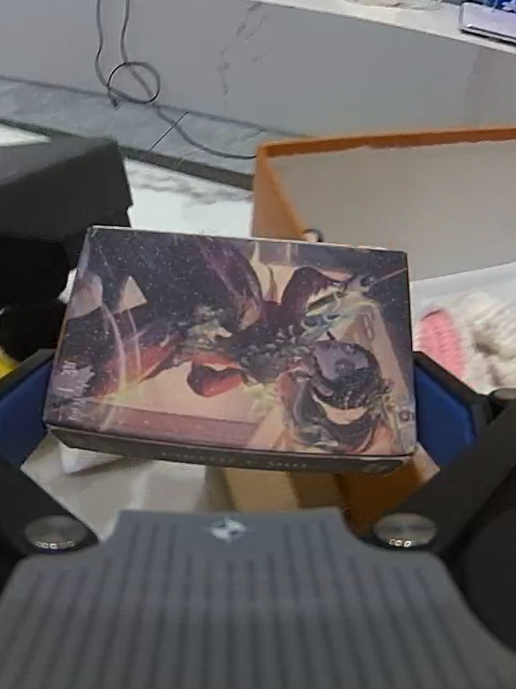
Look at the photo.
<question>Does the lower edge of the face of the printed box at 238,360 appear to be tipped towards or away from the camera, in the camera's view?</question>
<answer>towards</answer>
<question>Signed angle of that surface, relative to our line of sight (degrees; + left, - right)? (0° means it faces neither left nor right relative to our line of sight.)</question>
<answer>-1</answer>
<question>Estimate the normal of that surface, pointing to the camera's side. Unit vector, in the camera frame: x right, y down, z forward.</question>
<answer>[0.05, -0.42, -0.91]</answer>
